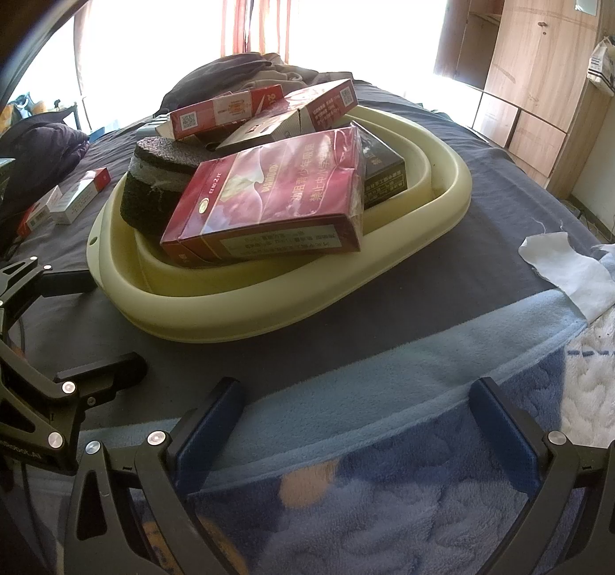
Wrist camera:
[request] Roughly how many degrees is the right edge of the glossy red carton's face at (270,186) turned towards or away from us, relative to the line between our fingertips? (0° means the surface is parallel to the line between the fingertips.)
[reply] towards by 8 degrees
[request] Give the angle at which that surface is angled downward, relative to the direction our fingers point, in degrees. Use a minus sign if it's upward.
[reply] -39
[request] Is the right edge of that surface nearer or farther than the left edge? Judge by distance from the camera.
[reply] nearer
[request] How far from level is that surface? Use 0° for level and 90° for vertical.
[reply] 16 degrees
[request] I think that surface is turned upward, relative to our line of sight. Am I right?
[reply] yes
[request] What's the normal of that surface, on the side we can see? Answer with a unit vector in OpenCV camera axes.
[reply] [-0.29, -0.47, -0.83]
